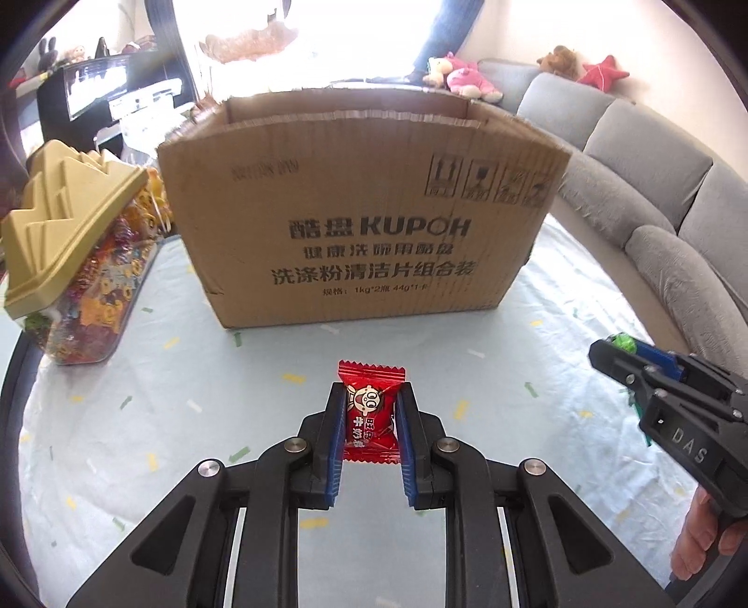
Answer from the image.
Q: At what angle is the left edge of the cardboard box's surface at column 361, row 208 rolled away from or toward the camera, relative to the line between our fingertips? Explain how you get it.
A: Normal (right, down, forward): [0.14, 0.77, -0.63]
Line between the fingertips: [1.00, 0.01, 0.02]
Result: 8° toward the camera
